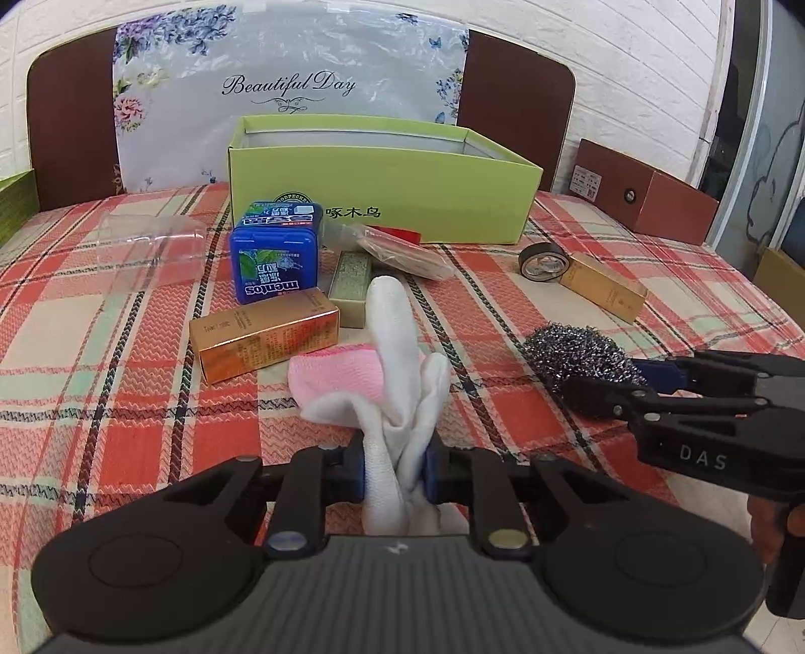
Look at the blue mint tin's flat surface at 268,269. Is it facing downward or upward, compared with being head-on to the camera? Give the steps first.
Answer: Normal (right, down, forward): x=0.09, y=0.65, z=-0.76
Result: Downward
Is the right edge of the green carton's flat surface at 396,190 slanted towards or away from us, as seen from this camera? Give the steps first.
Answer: Normal (right, down, forward): x=0.31, y=0.66, z=-0.68
Result: Away from us
